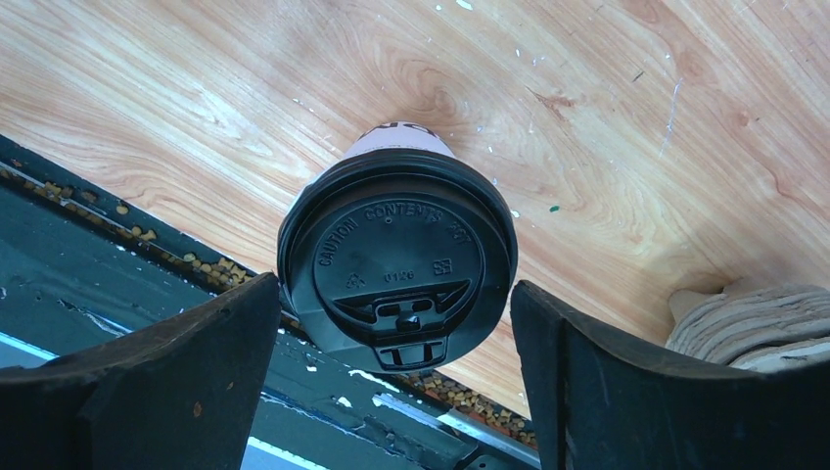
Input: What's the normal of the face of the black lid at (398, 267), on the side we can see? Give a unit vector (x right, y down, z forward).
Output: [0.07, 0.47, -0.88]
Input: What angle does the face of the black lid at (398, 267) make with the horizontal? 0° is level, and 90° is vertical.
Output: 3°
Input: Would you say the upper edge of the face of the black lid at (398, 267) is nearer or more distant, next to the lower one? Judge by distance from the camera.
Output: Nearer
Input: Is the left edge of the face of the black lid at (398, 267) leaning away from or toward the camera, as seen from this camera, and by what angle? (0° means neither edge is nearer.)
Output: 2° toward
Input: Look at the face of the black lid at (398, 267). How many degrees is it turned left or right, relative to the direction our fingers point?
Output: 4° right
